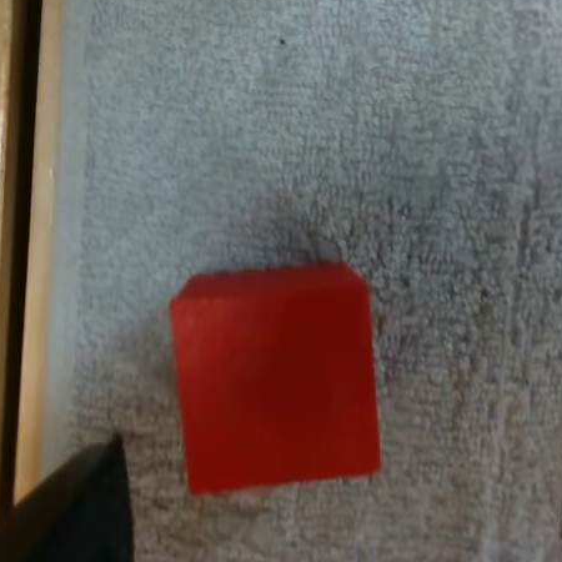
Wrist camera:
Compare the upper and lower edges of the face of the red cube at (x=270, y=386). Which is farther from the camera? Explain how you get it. Normal (right, down, forward): (0.04, 0.10, -0.99)
Result: lower
